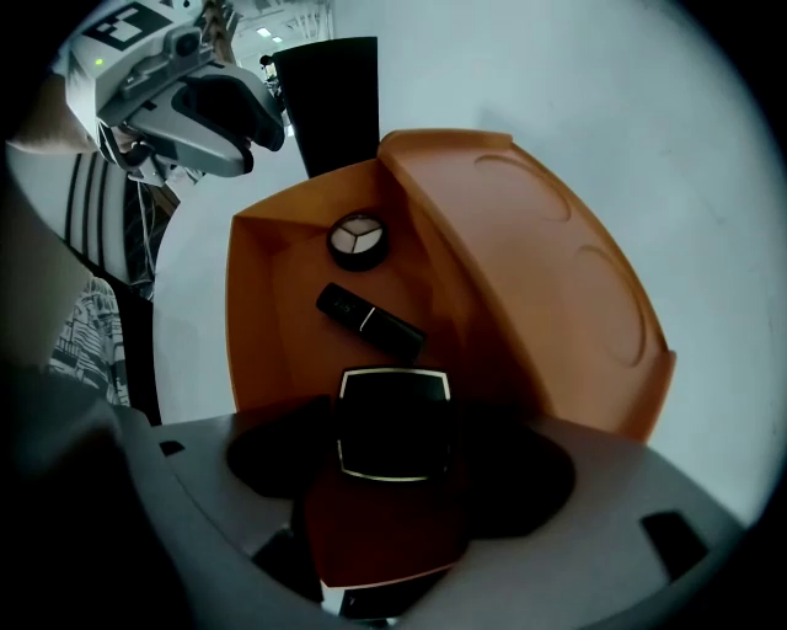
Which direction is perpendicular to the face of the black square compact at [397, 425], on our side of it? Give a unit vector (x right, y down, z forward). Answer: (-0.08, -0.43, -0.90)
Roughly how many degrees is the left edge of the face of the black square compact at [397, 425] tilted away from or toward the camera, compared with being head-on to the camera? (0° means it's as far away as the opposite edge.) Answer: away by 3 deg
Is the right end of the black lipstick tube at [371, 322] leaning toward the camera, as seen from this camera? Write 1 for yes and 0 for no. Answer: 1
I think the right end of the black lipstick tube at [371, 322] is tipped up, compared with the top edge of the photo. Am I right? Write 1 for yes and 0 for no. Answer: 0
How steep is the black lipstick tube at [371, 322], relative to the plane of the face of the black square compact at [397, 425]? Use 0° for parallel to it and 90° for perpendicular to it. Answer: 5 deg
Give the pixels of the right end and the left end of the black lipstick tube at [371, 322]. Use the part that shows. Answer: [420, 350] and [320, 293]
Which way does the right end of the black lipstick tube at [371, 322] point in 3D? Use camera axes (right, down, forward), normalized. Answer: (0.86, 0.46, -0.21)
